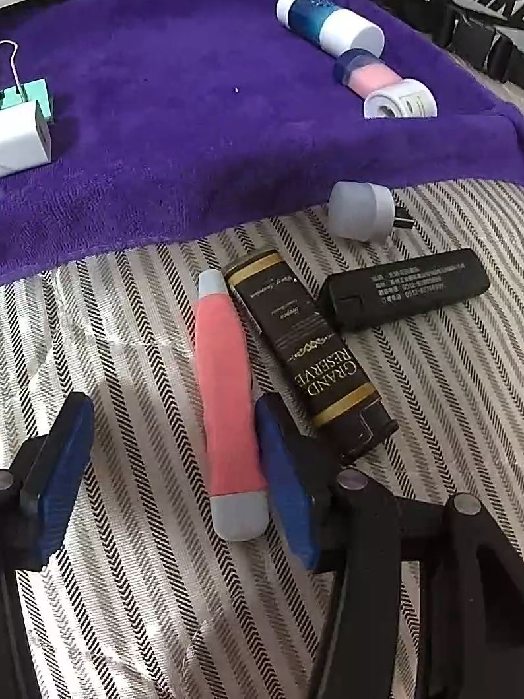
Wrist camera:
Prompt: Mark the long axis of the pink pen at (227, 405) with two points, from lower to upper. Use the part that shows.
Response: (238, 541) and (212, 269)

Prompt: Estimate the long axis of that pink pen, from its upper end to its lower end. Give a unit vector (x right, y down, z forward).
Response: [0.14, 0.95, -0.29]

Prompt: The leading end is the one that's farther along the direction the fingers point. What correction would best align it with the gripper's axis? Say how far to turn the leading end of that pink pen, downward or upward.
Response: turn it downward by 49 deg

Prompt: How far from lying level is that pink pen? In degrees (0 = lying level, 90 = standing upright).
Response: 2 deg

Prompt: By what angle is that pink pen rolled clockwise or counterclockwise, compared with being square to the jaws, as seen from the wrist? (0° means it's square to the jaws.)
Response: counterclockwise by 4 deg

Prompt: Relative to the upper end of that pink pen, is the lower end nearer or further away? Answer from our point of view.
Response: nearer

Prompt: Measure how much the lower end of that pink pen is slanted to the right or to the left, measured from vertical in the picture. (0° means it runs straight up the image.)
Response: to the right by 5 deg

